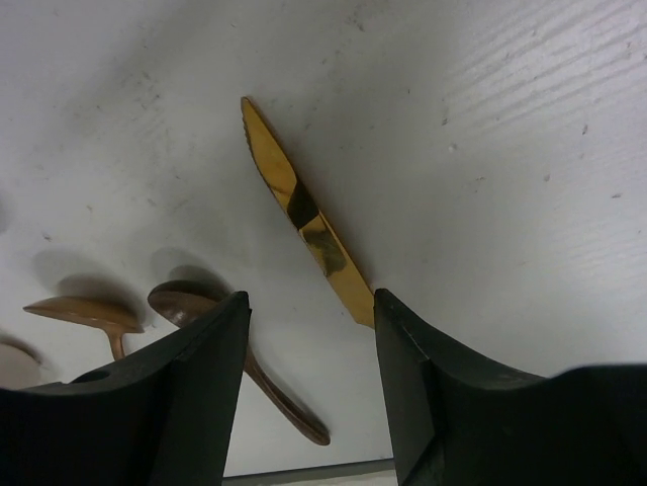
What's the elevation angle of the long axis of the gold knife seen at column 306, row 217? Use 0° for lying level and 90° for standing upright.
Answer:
2°
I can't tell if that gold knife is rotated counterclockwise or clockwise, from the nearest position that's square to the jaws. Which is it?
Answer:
CCW
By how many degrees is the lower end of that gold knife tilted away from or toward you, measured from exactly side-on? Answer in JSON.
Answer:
{"direction": "away", "degrees": 30}
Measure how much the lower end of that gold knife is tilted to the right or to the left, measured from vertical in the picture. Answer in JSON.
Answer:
{"direction": "right", "degrees": 32}
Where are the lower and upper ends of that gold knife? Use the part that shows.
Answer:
column 374, row 326 and column 235, row 102
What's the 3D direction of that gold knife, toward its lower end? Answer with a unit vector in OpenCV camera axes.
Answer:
[0.45, 0.72, 0.52]
